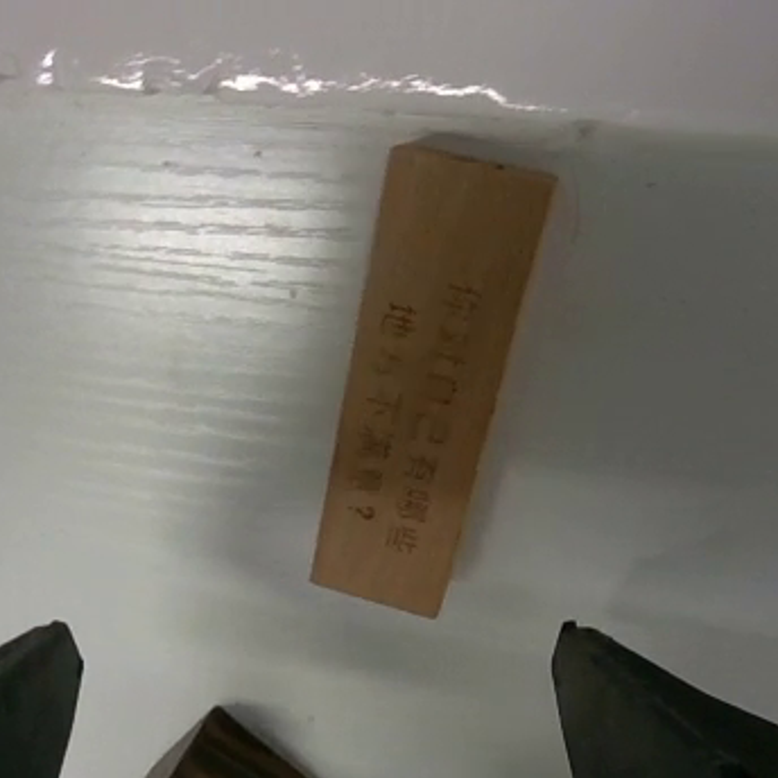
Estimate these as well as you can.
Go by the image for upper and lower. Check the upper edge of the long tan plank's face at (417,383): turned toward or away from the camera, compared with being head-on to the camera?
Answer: toward
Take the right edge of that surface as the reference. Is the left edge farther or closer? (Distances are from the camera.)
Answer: farther
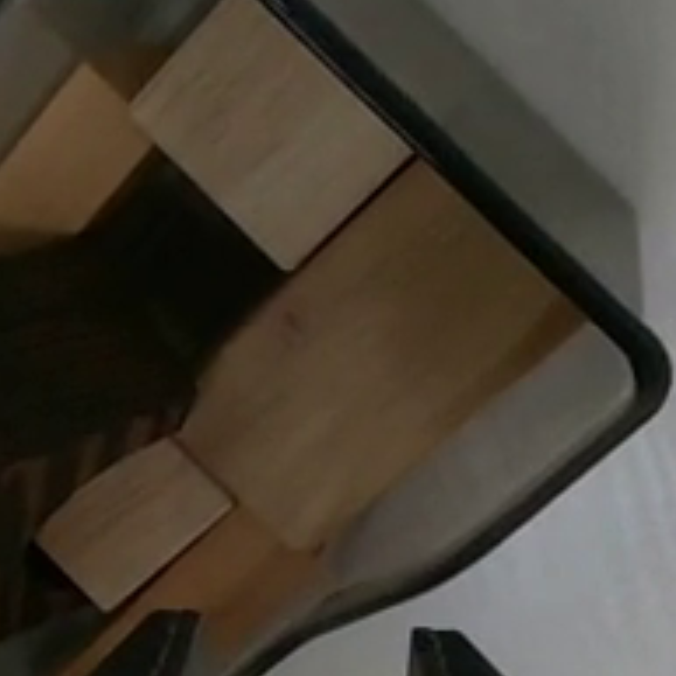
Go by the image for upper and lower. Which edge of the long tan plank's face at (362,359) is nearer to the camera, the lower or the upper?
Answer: upper
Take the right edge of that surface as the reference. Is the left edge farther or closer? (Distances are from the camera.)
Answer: farther
